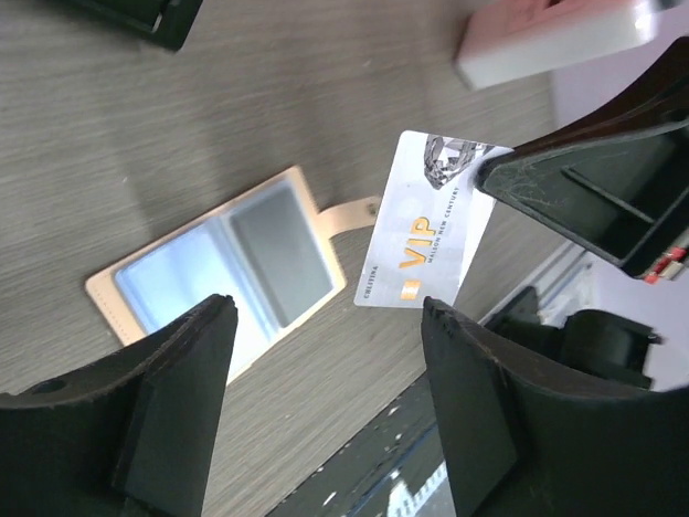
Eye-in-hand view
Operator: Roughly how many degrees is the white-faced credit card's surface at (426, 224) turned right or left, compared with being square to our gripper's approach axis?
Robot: Right by 10 degrees.
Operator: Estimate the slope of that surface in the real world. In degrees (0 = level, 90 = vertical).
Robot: 40 degrees.
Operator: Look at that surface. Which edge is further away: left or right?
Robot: Right.
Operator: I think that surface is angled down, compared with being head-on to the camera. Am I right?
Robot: Yes.
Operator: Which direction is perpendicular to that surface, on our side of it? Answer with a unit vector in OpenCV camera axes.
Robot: [0.19, 0.52, -0.83]
